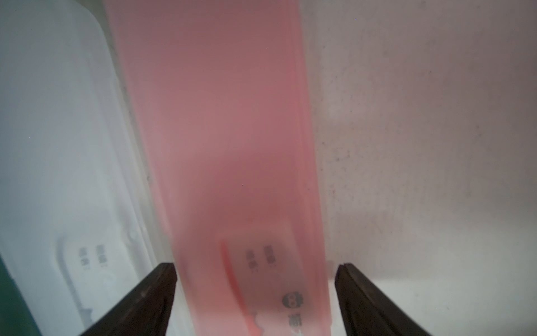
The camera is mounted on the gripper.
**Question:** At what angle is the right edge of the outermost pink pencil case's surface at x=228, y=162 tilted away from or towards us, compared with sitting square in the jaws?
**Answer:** 0 deg.

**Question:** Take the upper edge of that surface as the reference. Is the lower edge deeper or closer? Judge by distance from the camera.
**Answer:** Deeper.

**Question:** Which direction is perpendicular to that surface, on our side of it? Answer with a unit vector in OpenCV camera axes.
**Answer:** [0.03, 0.20, -0.98]

